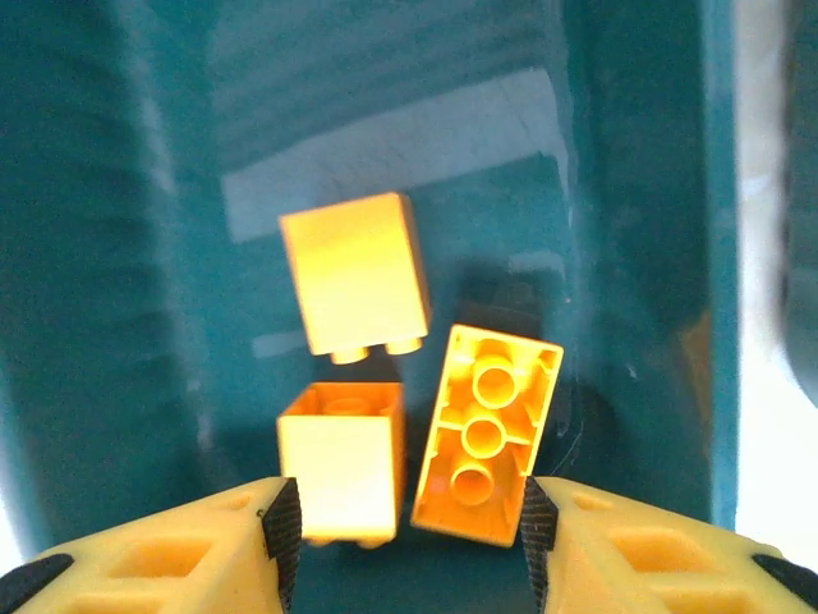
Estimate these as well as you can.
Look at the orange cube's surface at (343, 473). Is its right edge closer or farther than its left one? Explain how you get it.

Normal (right, down, forward): [-0.08, 0.12, -0.99]
Result: Closer.

